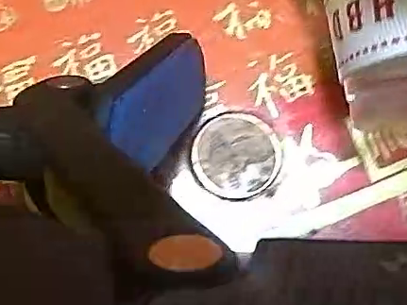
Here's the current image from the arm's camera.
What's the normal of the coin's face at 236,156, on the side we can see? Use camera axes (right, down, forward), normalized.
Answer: [-0.01, -0.13, -0.99]
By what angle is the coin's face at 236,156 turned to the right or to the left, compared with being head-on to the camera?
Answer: 2 degrees right
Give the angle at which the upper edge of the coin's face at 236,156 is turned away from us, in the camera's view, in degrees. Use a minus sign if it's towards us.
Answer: 7
